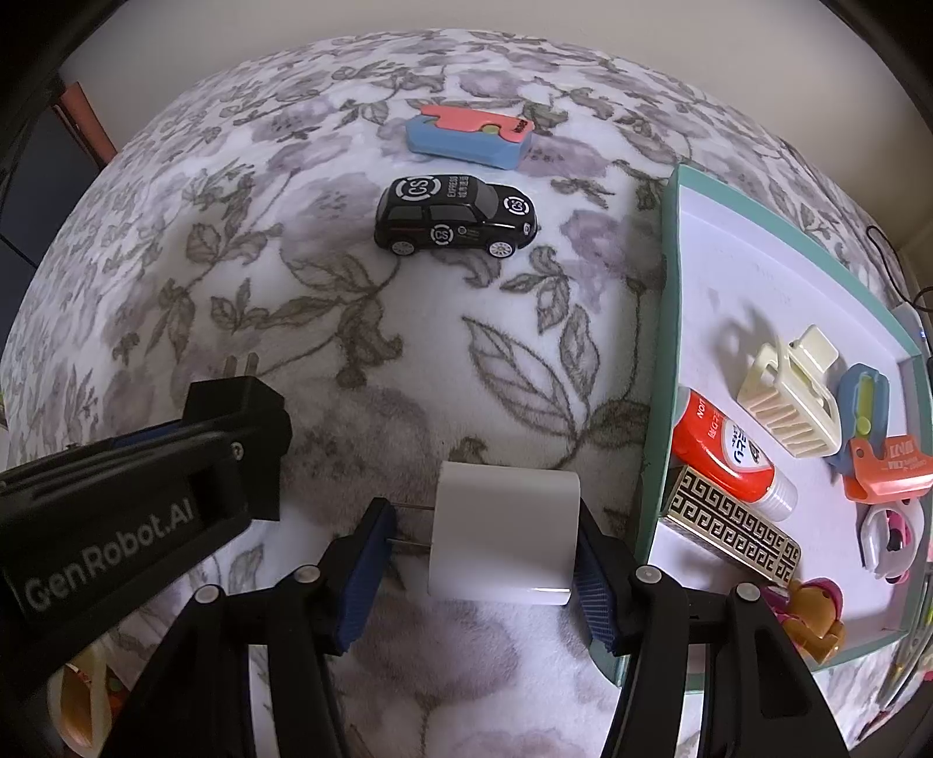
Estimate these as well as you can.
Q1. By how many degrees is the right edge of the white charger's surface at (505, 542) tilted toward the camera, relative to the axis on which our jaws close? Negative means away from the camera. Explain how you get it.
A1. Normal (right, down, forward): [-0.10, -0.31, -0.95]
Line between the fingertips: [1.00, 0.00, -0.01]
Result: 5

